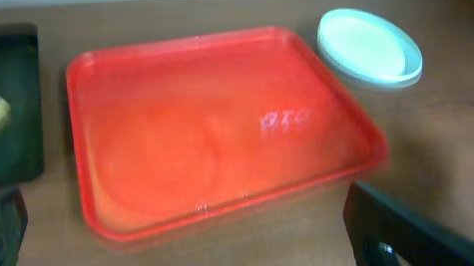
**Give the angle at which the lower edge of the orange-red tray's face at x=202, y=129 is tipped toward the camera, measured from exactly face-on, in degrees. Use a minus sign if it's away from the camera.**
36

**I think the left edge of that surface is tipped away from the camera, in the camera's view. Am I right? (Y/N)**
N

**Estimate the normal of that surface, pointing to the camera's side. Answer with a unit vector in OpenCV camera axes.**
[0.22, -0.58, -0.79]

